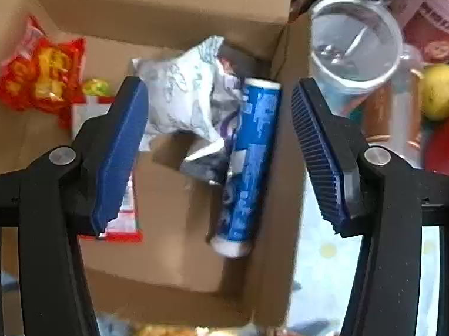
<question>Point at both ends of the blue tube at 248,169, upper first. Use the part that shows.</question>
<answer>264,79 and 228,259</answer>
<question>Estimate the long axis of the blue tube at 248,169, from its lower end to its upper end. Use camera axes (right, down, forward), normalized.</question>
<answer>(0.17, -0.94, -0.28)</answer>
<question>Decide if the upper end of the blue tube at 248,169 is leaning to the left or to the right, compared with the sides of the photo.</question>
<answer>Right.</answer>
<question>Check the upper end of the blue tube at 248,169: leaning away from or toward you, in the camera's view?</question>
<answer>Toward.</answer>
